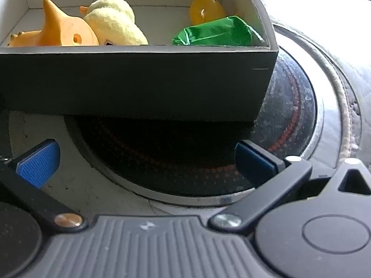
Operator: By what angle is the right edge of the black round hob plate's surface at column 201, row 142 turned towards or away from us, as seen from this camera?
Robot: 7° away from us
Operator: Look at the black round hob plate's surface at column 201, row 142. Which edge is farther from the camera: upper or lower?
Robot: the upper edge
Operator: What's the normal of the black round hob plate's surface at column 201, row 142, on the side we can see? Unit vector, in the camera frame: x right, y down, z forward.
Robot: x=0.05, y=-0.58, z=-0.81
